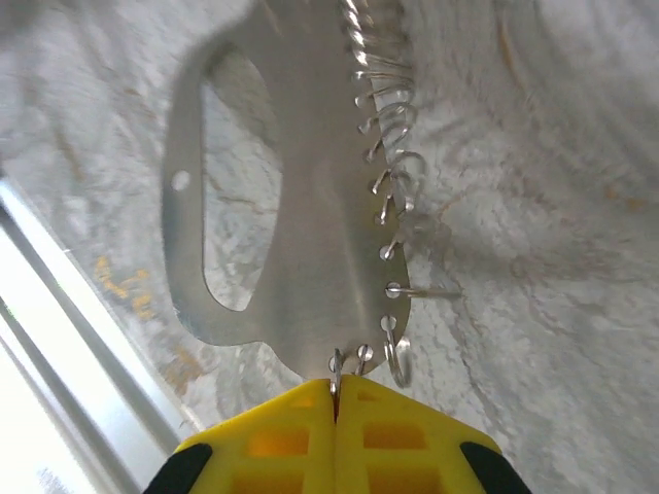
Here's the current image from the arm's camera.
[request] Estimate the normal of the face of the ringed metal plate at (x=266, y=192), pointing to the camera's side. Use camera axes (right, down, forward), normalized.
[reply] x=-0.31, y=0.00, z=-0.95
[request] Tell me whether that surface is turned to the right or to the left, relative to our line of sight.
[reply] To the left.
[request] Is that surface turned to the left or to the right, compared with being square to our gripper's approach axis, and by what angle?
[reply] 19° to the left.
